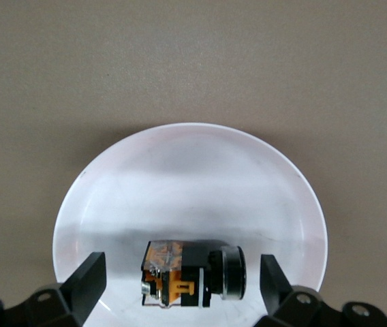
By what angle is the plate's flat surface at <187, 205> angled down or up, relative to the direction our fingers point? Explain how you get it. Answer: Normal (right, down, forward): [0.01, 0.20, -0.98]
Fingers: [0.03, -0.11, 0.99]
Result: 5 degrees down
